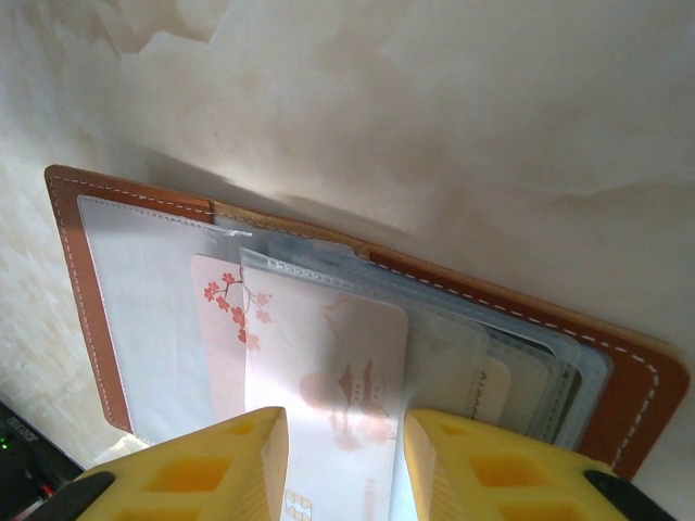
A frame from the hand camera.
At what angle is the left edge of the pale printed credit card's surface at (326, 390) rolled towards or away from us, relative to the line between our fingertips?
26 degrees away.

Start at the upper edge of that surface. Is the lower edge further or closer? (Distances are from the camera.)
Further.

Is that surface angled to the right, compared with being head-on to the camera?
No.

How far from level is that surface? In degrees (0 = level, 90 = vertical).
7 degrees.

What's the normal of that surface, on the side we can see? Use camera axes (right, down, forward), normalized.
[-0.43, 0.35, -0.83]

